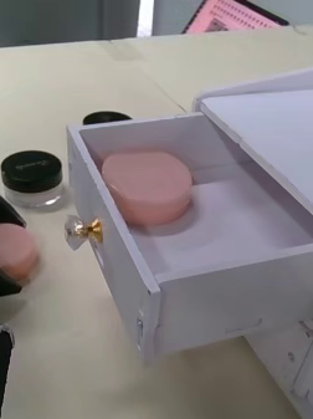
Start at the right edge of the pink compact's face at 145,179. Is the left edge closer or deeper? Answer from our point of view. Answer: Closer.
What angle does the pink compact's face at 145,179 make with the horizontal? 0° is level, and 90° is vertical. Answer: 6 degrees.
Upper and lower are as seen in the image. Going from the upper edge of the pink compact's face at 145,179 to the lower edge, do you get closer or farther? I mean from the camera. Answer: Closer.
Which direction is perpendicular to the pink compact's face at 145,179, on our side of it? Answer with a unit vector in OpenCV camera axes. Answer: (0.14, -0.77, -0.62)
